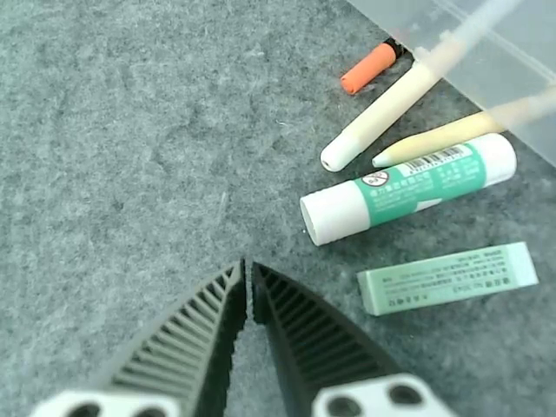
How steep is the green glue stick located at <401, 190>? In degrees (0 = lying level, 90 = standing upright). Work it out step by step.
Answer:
Ends: left <305, 223>; right <514, 151>
Axis, right to left (right, down, forward): x=-0.94, y=0.32, z=-0.07
Up: x=-0.01, y=-0.26, z=-0.96
Result: 0°
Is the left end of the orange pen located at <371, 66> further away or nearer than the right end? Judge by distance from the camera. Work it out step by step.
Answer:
Ends: left <344, 89>; right <400, 42>
Axis, right to left (right, down, forward): x=-0.76, y=0.64, z=-0.10
Result: nearer
